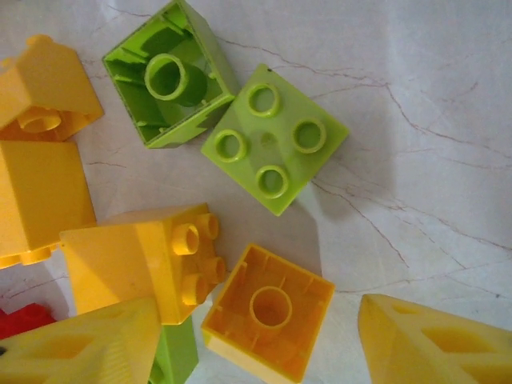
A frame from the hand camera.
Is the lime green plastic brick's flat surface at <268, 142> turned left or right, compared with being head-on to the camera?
Left

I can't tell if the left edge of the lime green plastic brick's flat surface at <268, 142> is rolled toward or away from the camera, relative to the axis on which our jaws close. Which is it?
Away

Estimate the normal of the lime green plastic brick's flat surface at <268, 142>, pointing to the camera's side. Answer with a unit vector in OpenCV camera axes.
x=-0.29, y=0.11, z=-0.95

